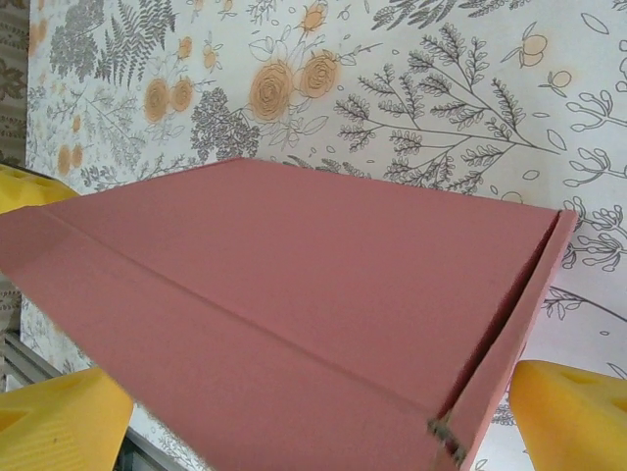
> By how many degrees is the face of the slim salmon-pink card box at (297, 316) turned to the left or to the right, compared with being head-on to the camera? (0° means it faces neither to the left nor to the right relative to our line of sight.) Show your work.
Normal (right, down, forward): (-0.03, -0.92, -0.40)
Result: 5 deg left
